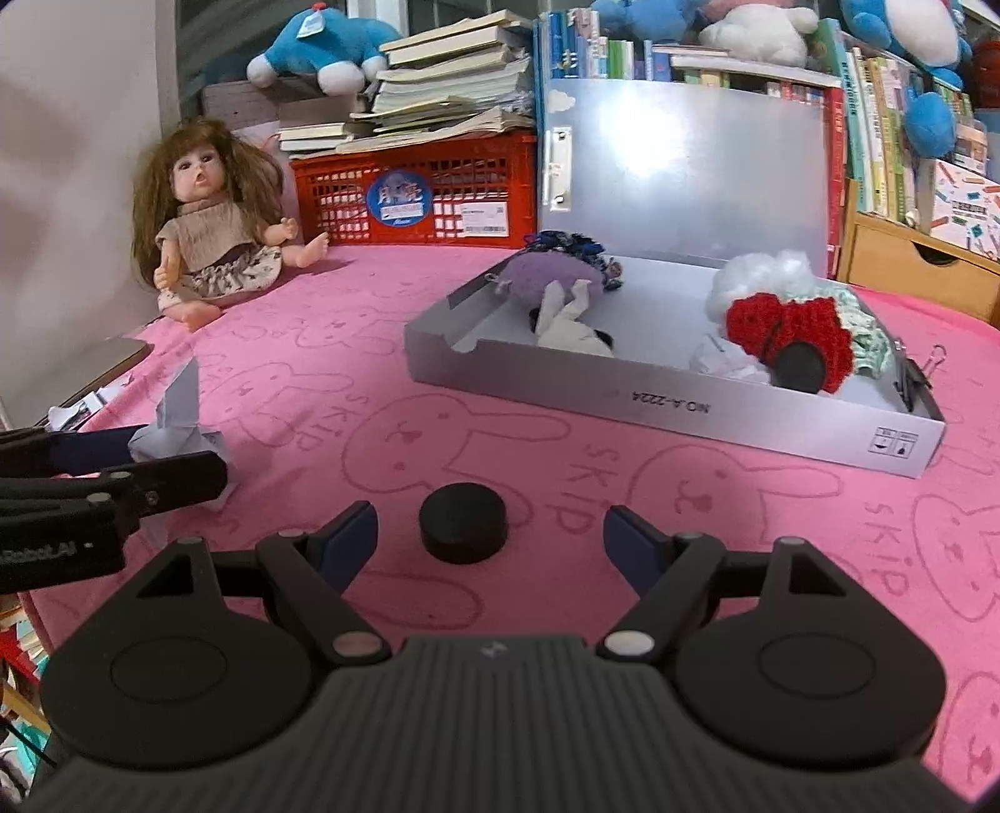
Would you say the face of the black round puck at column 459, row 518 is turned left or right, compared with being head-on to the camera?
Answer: Left.
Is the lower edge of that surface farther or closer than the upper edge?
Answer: Closer.
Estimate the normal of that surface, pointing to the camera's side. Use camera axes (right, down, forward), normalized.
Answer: x=-0.07, y=-0.82, z=-0.57
